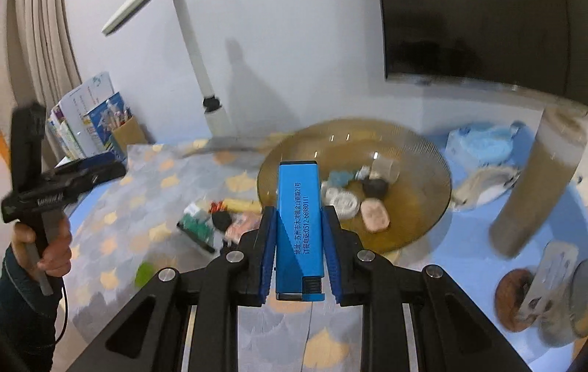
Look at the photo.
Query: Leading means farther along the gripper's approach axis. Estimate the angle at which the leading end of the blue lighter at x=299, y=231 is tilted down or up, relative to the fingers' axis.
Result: Up by 39 degrees
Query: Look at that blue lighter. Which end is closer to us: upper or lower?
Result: Lower
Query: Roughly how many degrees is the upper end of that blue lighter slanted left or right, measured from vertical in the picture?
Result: Right by 1 degree
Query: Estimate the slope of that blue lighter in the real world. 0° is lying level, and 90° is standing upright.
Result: 18 degrees
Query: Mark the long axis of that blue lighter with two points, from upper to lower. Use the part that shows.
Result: x=301, y=161 and x=297, y=300
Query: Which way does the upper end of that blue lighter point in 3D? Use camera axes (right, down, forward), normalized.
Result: (0.03, -0.88, 0.47)
